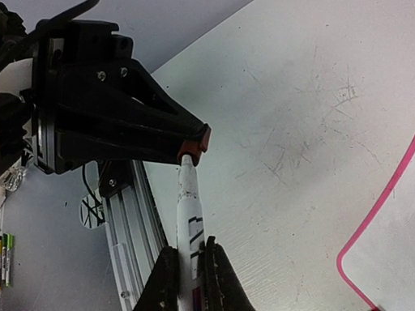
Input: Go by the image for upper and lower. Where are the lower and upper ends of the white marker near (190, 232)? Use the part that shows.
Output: (193, 310) and (187, 155)
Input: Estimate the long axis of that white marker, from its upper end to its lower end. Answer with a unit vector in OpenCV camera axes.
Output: [0.08, 0.61, -0.79]
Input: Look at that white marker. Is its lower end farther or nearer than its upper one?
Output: nearer
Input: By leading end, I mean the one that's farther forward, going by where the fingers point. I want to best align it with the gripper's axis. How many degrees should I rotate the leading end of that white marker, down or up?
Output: turn it 4° down
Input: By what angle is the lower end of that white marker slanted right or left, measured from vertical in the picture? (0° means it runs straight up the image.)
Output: 2° right
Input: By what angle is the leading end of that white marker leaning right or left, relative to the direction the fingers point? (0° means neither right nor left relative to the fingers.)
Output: 1° left
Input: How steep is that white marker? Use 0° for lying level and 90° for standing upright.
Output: 19°
